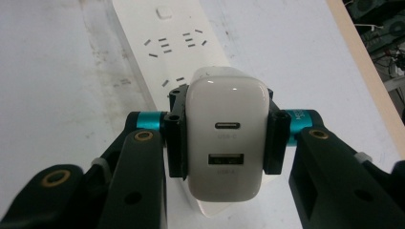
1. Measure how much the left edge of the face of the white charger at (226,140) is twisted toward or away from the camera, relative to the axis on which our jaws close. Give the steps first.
Normal (right, down, forward): (-0.01, 0.25, -0.97)
Line between the fingertips: (1.00, 0.01, 0.01)
Result: Away by 1 degree.
